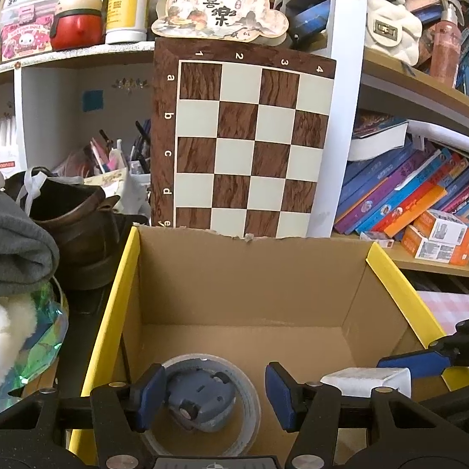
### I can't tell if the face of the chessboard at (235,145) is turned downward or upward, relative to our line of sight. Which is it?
down

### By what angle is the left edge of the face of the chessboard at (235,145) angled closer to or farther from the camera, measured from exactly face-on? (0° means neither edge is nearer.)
closer by 8 degrees

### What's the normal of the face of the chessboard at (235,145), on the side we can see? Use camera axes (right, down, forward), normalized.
[0.13, 0.45, -0.89]

